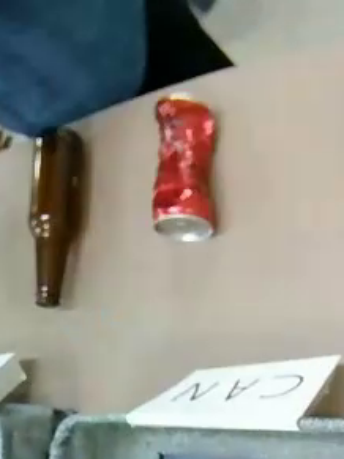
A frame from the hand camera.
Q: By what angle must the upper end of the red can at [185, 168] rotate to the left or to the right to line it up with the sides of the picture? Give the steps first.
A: Ends: upper [187, 95]; lower [181, 240]
Result: Turn it to the left by 3°
